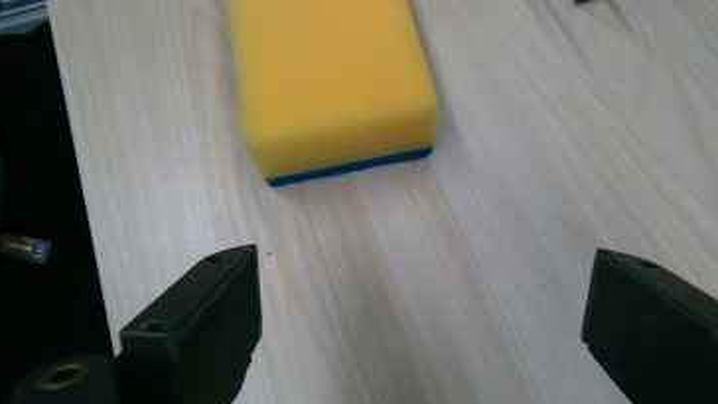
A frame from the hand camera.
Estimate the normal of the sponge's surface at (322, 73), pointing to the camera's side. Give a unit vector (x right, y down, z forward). [-0.06, -0.37, -0.93]
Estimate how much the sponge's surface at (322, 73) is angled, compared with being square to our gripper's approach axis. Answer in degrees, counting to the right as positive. -2
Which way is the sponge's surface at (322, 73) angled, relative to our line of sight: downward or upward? Up.
